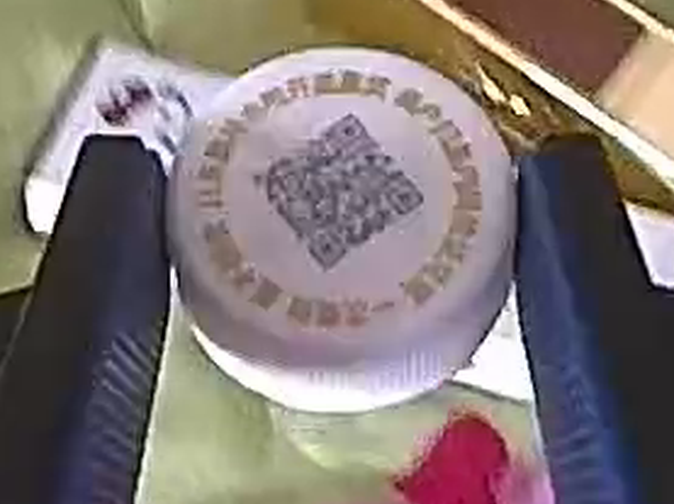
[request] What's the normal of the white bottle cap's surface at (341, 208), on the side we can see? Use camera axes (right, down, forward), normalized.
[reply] [0.00, -0.35, -0.94]
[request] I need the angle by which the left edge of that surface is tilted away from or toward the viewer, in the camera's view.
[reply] 0 deg
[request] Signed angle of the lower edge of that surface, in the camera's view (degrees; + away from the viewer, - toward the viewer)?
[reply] -22
